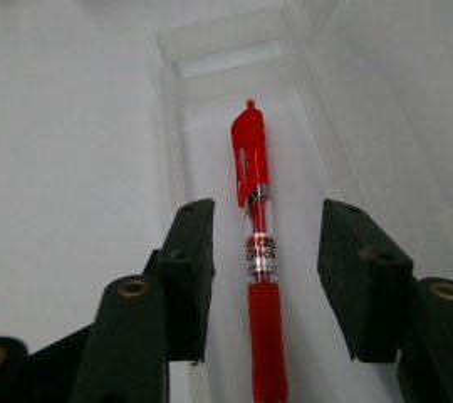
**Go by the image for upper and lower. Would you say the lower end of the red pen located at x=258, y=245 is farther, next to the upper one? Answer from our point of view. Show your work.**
Ends: lower x=274, y=402; upper x=244, y=102
Axis, upper to lower (right, down, forward): [0.05, 0.86, -0.51]
Result: no

